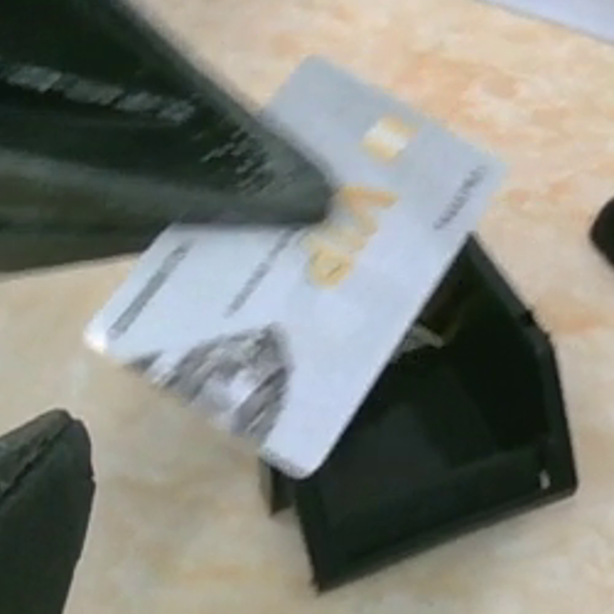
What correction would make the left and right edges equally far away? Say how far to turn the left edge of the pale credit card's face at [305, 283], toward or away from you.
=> turn it 5 deg away from me
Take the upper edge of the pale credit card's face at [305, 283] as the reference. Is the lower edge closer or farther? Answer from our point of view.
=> closer
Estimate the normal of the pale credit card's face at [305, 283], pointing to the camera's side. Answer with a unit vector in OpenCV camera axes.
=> x=0.08, y=-0.38, z=-0.92
